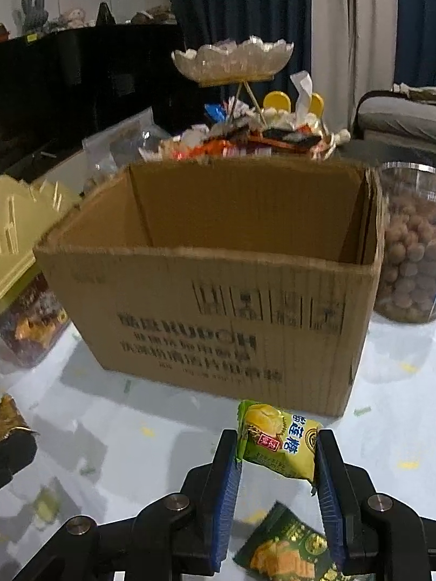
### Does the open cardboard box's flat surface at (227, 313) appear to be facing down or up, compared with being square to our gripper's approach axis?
down

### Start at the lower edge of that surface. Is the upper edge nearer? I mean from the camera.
yes

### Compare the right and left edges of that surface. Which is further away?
left

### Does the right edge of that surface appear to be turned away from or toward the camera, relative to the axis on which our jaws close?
toward

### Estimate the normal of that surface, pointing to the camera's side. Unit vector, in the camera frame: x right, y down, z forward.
x=-0.35, y=0.67, z=-0.66

